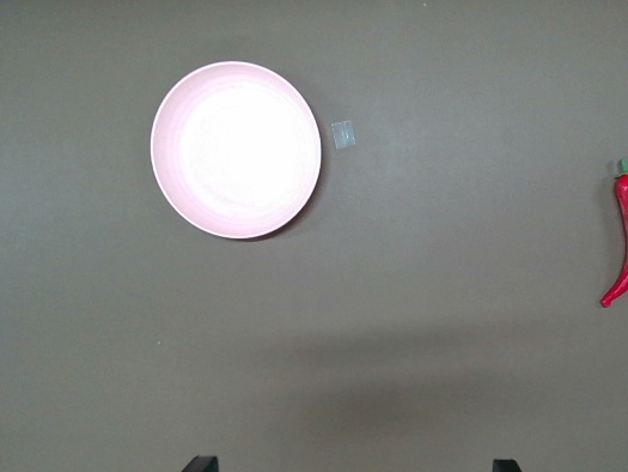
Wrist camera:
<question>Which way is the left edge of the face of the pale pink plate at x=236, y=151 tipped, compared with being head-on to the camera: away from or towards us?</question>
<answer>away from us</answer>
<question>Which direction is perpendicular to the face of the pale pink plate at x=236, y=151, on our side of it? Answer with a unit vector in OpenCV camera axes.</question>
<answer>[-0.15, 0.01, -0.99]</answer>
